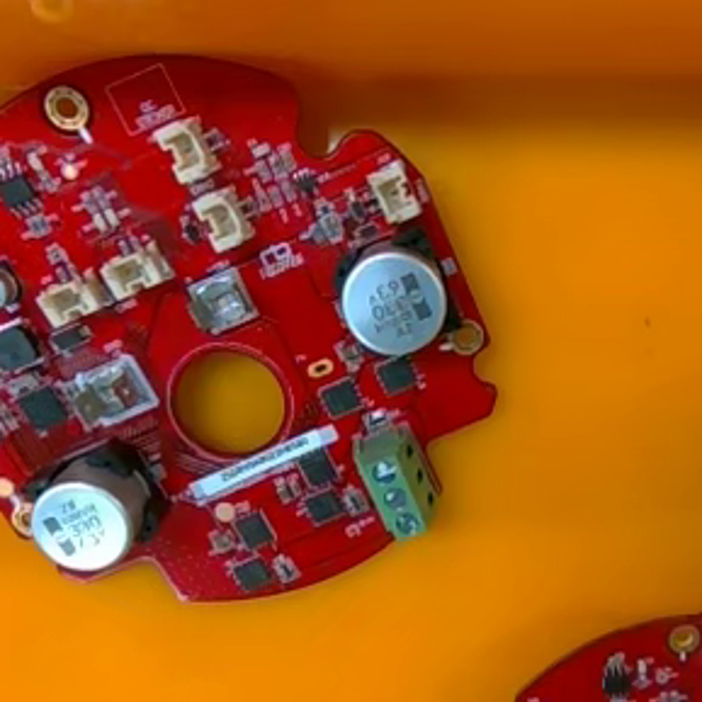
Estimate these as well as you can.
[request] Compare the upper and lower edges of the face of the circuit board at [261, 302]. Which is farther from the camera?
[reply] Lower.
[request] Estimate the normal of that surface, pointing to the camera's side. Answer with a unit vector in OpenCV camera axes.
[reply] x=-0.05, y=0.22, z=-0.97
